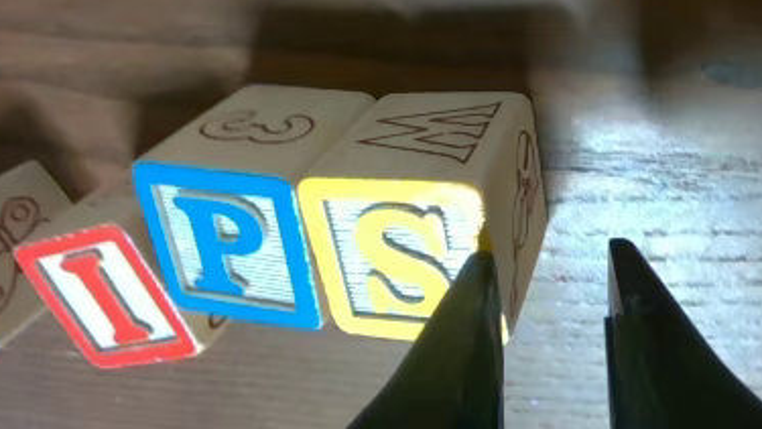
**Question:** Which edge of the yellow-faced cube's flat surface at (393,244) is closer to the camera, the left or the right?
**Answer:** right

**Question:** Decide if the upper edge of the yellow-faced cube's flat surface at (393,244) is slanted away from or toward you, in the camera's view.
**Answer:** toward

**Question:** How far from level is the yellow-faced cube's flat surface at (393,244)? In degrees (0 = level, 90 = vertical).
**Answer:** 3°

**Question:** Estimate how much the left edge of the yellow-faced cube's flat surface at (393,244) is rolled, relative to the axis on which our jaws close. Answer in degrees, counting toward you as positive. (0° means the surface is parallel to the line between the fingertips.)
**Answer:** -11

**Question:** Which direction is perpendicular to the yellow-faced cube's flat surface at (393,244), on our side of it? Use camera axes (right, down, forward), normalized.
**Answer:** (-0.38, 0.53, -0.76)

